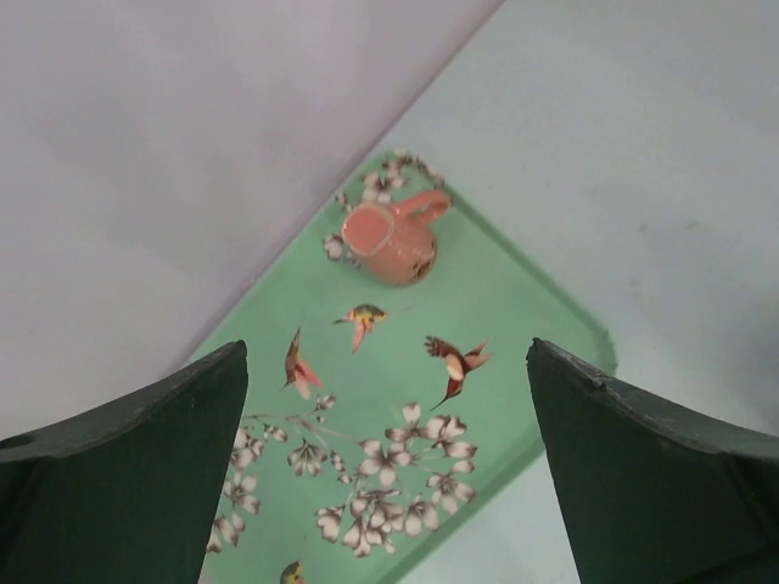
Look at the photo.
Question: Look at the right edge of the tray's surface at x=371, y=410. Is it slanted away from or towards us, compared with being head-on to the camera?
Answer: Towards us.

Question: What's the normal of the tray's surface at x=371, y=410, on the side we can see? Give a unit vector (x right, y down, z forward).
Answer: x=-0.37, y=-0.13, z=-0.92

